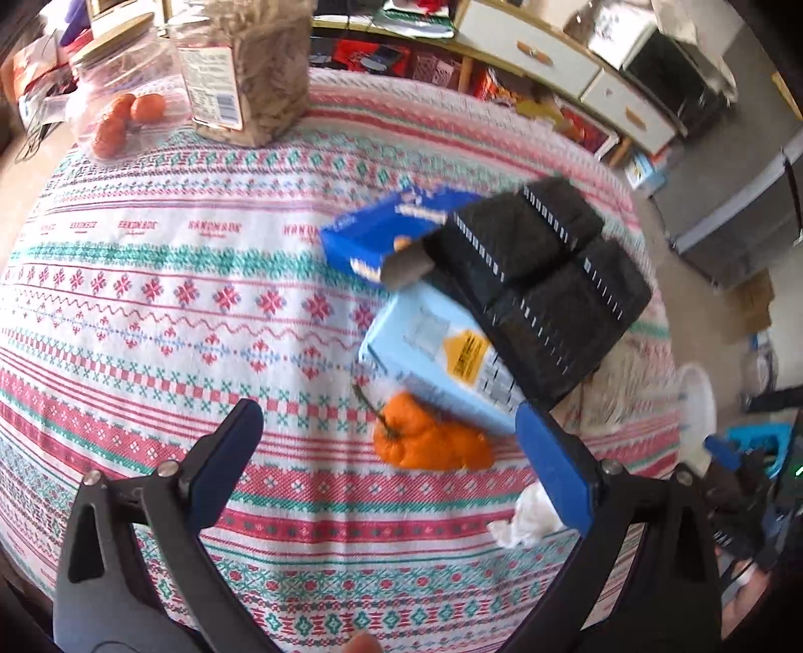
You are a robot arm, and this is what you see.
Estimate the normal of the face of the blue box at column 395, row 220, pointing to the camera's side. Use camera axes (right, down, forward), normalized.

[-0.09, -0.70, -0.71]

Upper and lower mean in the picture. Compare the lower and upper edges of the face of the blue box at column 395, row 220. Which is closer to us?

Lower

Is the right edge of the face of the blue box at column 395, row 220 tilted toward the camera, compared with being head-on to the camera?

Yes

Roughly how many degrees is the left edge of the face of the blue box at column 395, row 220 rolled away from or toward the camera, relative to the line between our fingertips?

8 degrees away

